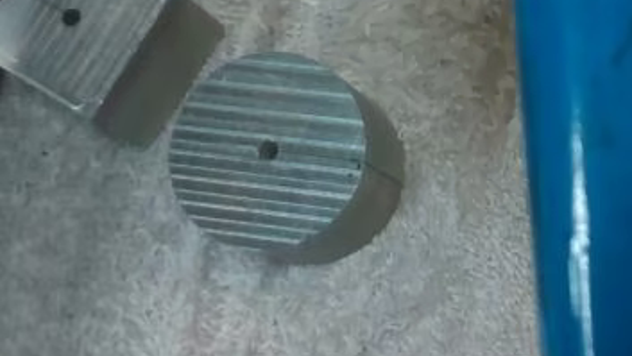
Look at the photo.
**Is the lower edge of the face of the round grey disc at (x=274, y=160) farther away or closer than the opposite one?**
closer

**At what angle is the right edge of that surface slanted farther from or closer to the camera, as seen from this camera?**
closer to the camera by 24°

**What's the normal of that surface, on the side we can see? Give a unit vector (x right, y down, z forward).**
x=-0.36, y=-0.16, z=-0.92

